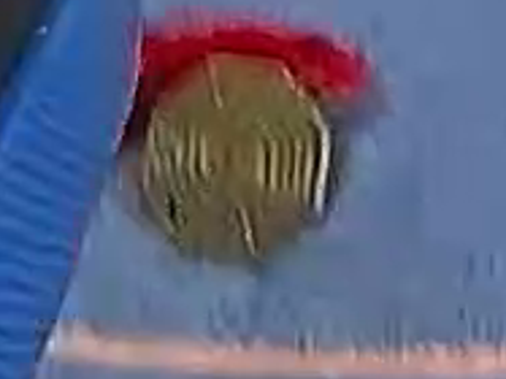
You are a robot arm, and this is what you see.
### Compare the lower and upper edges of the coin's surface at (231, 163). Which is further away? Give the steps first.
Normal (right, down, forward): x=-0.38, y=-0.15, z=-0.91
Result: Upper

